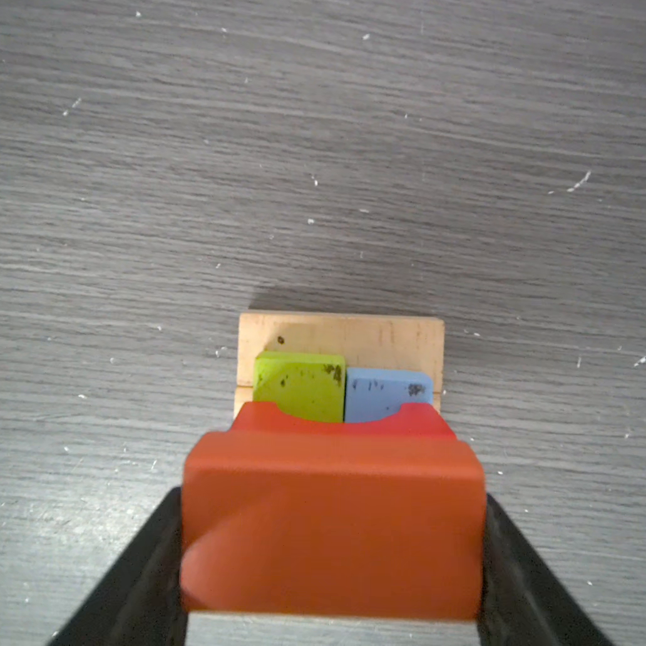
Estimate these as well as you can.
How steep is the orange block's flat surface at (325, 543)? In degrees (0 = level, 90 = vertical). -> 3 degrees
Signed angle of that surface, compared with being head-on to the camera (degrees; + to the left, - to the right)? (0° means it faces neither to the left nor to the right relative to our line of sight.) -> 3
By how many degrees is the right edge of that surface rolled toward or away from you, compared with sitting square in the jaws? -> 0 degrees
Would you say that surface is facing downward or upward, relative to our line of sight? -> Down
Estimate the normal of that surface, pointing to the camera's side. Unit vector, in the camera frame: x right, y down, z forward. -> (-0.06, 0.07, -1.00)
